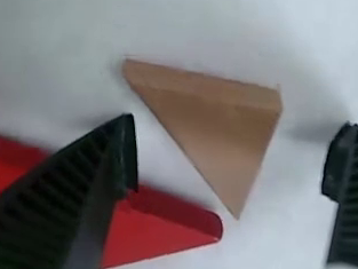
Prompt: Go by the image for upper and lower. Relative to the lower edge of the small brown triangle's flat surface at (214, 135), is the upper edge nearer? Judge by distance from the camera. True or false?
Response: True

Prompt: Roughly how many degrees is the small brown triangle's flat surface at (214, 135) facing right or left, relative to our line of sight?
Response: 1° left

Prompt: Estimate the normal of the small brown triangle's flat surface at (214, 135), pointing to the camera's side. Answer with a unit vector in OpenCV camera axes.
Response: [-0.06, 0.61, -0.79]

